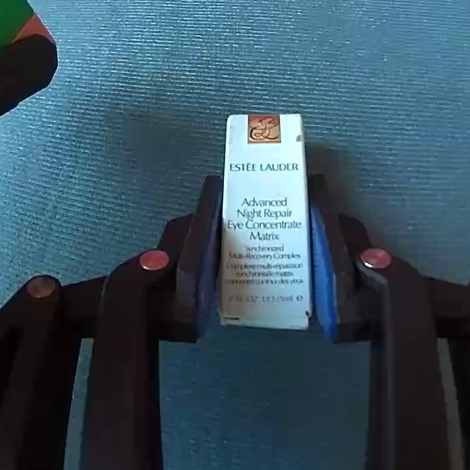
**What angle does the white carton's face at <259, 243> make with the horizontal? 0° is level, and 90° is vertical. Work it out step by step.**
Normal (right, down, forward): [-0.14, -0.17, -0.98]
Up: [-0.09, -0.26, -0.96]
Result: 6°

